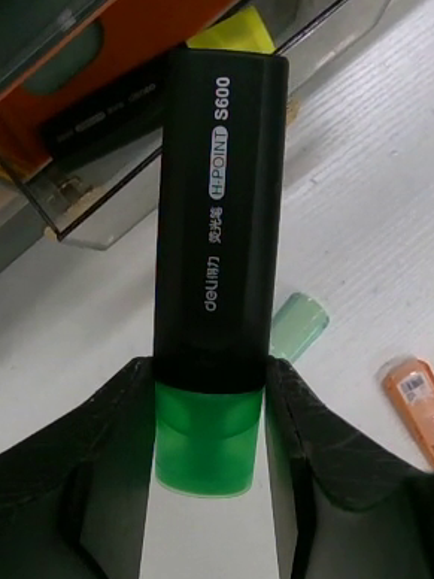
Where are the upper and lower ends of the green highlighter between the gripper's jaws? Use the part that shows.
223,51 and 208,496

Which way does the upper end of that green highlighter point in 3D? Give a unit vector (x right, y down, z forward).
[0.03, -0.95, -0.32]

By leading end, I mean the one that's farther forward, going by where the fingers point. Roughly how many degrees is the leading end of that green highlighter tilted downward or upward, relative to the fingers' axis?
Up by 59 degrees.

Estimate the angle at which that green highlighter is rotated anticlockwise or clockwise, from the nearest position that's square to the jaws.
Clockwise by 3 degrees.

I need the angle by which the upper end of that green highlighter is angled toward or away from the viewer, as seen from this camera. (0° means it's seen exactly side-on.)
Toward by 20 degrees.

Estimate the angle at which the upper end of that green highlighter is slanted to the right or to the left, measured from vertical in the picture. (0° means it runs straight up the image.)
Right by 2 degrees.

